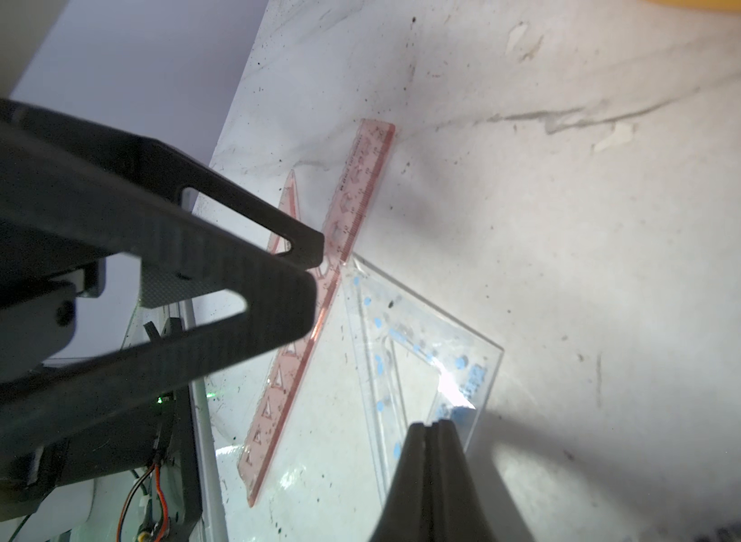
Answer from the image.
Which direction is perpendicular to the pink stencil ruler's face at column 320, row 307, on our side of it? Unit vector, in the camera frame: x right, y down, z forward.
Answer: [-0.75, -0.17, -0.63]
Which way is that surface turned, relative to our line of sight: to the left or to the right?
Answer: Left
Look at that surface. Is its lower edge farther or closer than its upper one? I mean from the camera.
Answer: Closer
